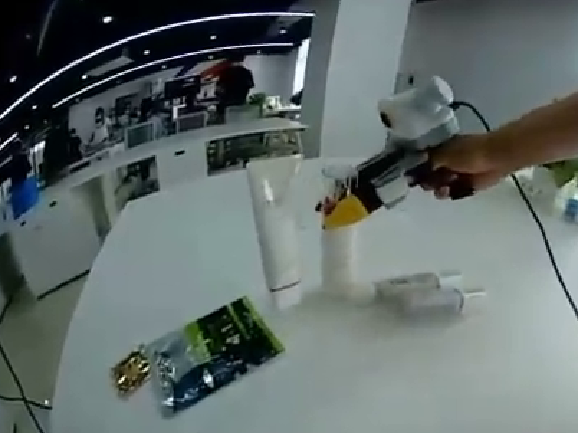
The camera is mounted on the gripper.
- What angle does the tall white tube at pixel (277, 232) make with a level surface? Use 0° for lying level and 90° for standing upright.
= 88°.
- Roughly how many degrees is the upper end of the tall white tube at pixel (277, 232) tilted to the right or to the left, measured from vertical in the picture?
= Left by 6°.
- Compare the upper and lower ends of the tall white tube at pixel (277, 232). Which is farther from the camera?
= Lower.
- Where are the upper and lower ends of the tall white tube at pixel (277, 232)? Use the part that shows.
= (272, 157) and (288, 306)
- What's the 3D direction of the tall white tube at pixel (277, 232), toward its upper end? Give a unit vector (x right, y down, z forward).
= [-0.09, -0.93, -0.36]
